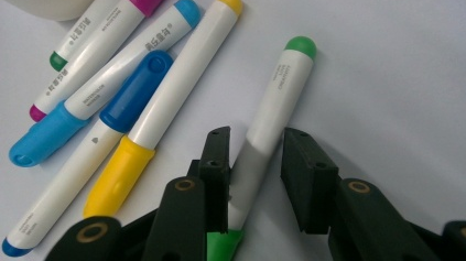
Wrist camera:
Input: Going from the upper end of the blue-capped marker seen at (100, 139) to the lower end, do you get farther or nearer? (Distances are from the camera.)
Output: Farther
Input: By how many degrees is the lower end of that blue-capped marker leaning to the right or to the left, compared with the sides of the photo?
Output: 37° to the left
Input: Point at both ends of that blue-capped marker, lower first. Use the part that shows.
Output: (12, 256) and (165, 52)
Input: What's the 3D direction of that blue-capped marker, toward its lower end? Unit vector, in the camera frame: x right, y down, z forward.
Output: (-0.62, 0.78, 0.08)
